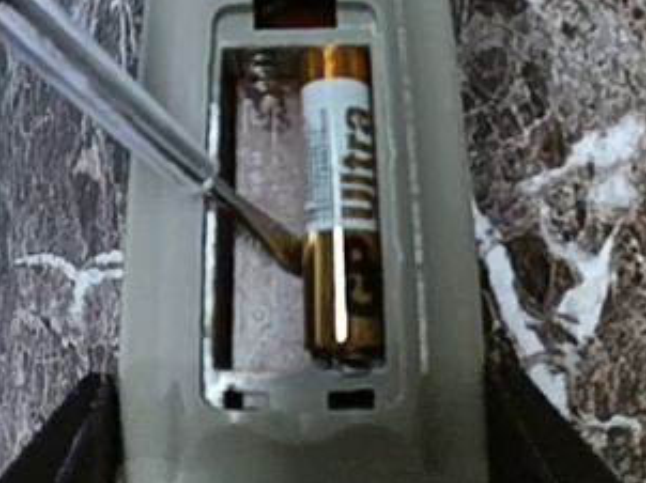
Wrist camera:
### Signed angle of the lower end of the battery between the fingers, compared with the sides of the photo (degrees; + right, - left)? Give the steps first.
Ends: lower <340, 367>; upper <338, 45>
Result: 0

